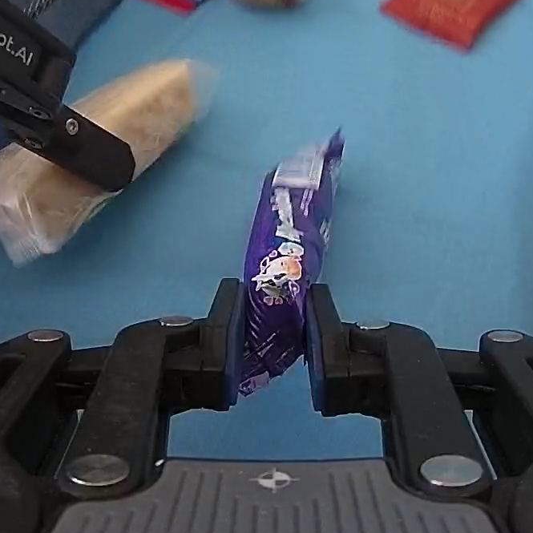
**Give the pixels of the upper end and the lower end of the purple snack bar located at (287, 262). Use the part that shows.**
(316, 127) and (256, 397)

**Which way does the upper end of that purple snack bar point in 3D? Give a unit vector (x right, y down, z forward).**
x=0.17, y=-0.66, z=0.73

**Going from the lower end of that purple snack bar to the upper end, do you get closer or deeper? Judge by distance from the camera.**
Deeper

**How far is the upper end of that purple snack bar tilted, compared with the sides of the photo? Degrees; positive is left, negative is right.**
-13

